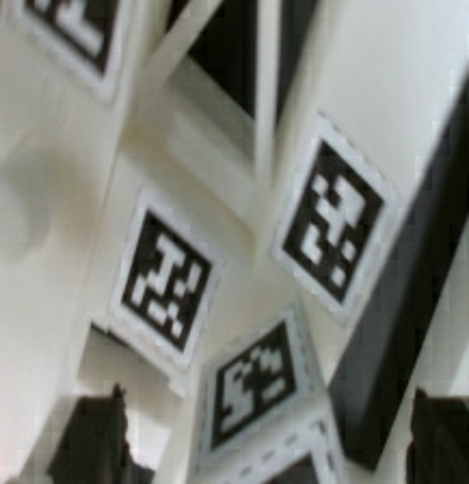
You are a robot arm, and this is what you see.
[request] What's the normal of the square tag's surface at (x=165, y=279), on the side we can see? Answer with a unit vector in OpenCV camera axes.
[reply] (-0.03, 0.41, -0.91)
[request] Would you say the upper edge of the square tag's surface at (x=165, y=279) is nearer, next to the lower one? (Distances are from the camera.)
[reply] yes
